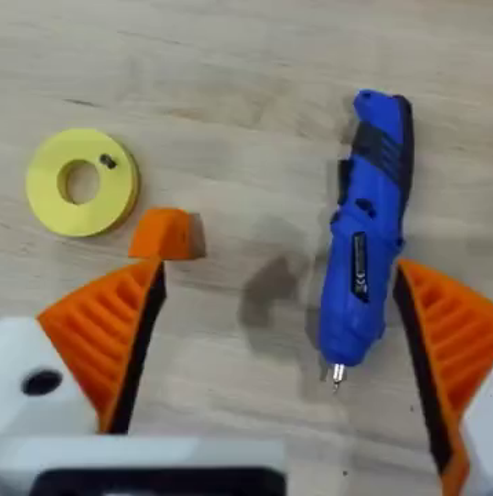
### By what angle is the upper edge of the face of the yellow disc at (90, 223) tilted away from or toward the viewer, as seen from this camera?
Away by 6 deg.

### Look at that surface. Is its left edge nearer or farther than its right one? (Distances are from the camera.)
Farther.

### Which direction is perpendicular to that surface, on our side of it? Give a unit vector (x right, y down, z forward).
x=-0.14, y=-0.05, z=-0.99

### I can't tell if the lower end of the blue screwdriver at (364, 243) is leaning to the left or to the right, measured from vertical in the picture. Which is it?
Left.

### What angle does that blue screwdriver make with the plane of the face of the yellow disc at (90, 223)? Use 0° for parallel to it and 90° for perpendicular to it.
3 deg.

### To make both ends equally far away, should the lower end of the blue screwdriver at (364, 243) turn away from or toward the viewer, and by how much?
Turn it away from the viewer by 8 deg.

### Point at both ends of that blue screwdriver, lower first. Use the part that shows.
(337, 391) and (392, 92)

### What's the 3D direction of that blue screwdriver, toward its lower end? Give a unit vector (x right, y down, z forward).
x=-0.20, y=0.98, z=-0.07

